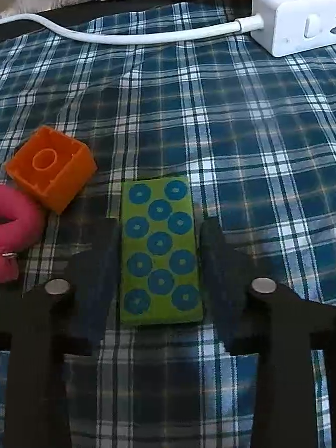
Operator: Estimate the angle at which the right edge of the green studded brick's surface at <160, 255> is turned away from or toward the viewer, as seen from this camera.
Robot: 6° toward.
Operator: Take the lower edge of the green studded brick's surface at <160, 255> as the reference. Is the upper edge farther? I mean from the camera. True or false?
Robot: True.
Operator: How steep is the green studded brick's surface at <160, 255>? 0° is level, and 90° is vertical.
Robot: 4°.
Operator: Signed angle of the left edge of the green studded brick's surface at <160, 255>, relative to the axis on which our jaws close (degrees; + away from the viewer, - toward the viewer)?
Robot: 5
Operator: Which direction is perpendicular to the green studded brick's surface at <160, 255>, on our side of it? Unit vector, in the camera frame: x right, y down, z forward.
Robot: x=-0.07, y=-0.37, z=-0.92
